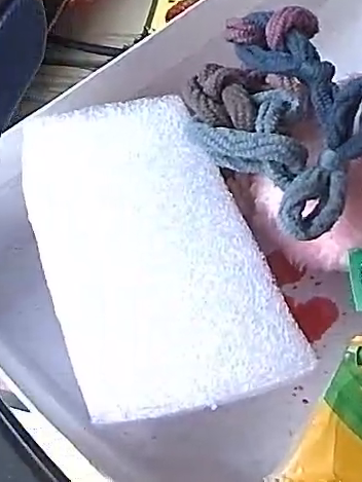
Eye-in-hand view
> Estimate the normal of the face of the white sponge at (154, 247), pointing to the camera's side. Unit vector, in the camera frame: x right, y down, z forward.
(-0.04, -0.35, -0.94)
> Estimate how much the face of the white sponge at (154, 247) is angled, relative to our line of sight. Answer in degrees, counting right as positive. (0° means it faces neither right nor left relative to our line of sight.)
-4
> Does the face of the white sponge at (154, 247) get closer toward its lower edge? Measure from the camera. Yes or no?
Yes
